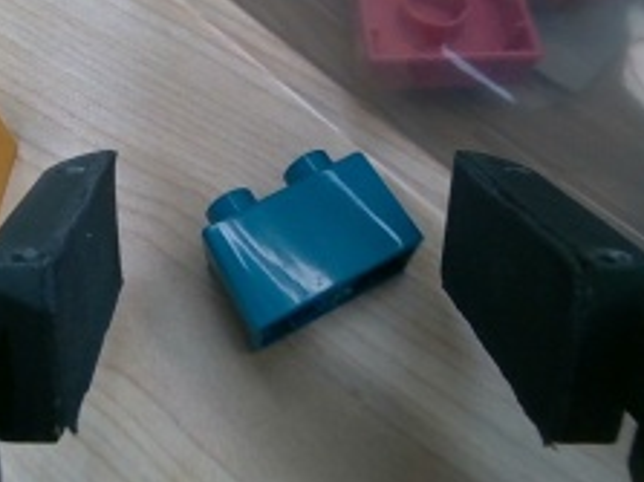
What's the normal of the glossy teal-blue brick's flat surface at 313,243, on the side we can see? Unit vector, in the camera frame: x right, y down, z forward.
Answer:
(0.10, -0.36, -0.93)
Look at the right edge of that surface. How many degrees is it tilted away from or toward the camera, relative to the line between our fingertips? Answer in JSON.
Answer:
{"direction": "toward", "degrees": 2}
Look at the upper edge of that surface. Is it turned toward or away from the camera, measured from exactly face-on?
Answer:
away
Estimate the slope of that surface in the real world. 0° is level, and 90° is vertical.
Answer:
1 degree
